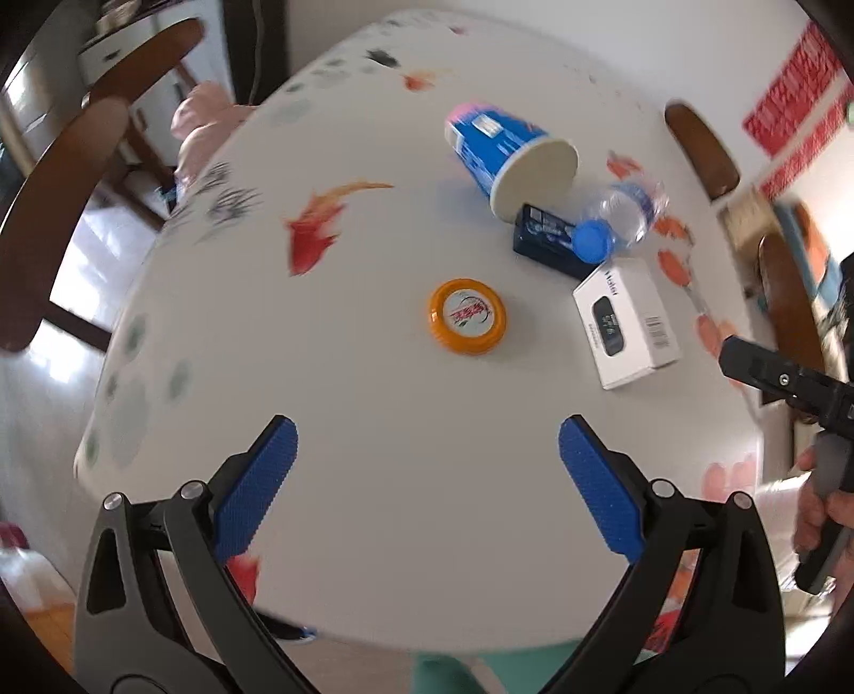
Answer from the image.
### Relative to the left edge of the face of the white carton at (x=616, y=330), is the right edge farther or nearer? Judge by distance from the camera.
Nearer.

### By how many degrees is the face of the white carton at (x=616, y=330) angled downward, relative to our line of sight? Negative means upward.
10

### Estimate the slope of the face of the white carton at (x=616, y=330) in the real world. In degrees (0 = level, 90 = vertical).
90 deg.

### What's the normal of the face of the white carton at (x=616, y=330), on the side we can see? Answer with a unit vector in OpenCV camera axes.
[-0.97, 0.14, -0.22]

